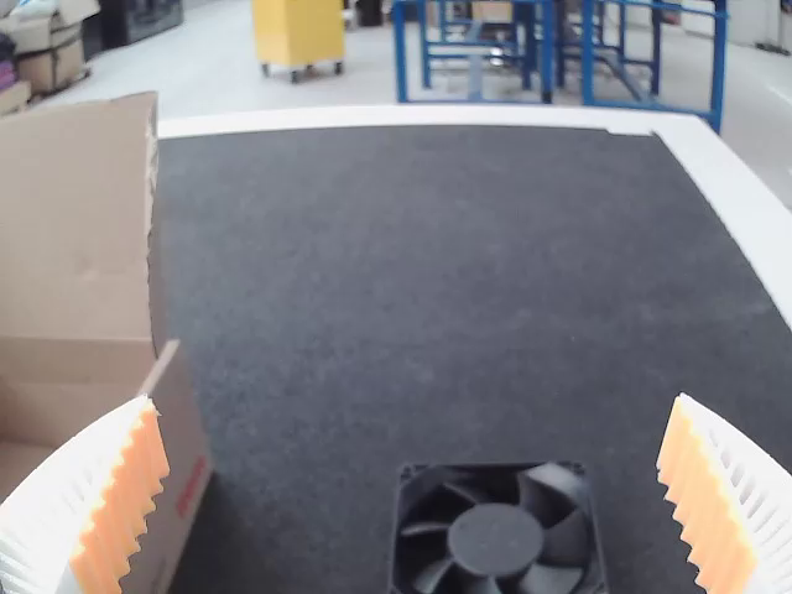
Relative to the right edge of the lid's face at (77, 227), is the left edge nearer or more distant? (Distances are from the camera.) more distant
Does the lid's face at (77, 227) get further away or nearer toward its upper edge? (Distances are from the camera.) nearer
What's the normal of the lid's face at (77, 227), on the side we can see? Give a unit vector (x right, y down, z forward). [-0.12, 0.37, -0.92]
